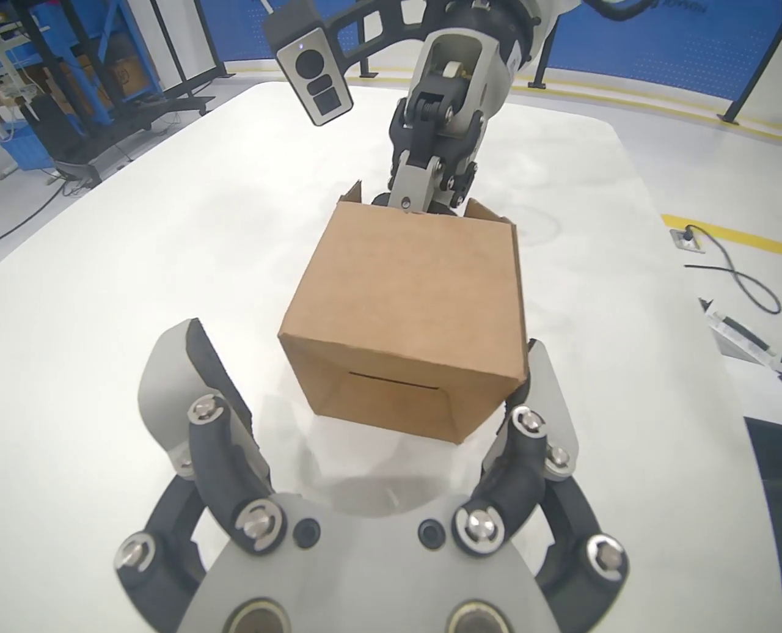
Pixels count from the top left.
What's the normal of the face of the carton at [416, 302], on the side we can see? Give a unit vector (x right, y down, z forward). (0.05, -0.61, -0.79)
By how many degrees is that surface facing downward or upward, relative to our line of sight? Upward by 40°.
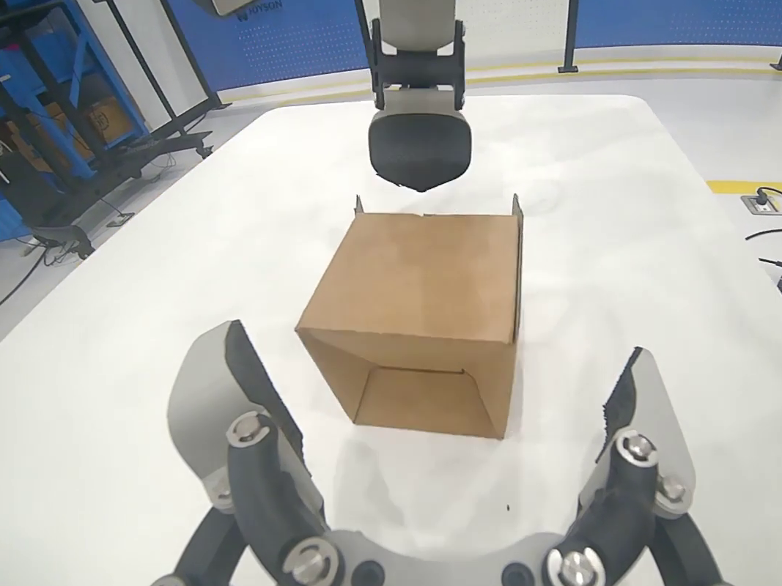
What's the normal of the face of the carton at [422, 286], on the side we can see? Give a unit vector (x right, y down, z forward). (-0.20, -0.72, -0.66)
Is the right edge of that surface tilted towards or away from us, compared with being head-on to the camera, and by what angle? Towards us by 12°.
